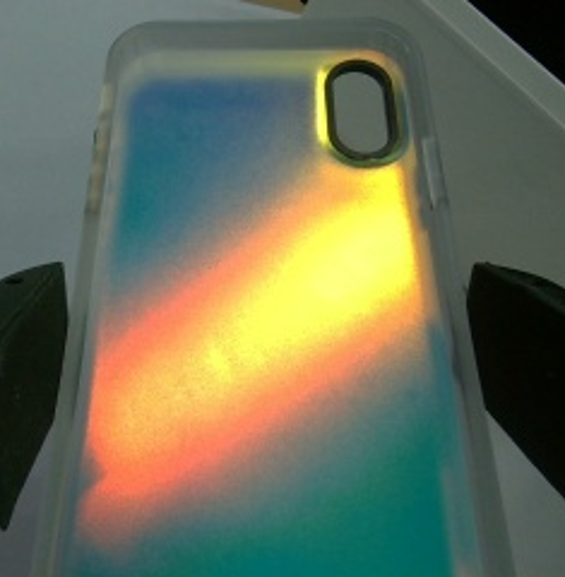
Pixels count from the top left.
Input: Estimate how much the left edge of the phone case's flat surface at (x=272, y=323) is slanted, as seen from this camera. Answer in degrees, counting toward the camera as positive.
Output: 6
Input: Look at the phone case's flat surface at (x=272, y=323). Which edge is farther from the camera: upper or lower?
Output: Upper.
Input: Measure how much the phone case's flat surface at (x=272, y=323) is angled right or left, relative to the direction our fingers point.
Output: 0 deg.
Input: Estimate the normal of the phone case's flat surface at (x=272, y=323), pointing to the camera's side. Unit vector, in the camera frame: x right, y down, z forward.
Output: x=0.12, y=-0.41, z=-0.91
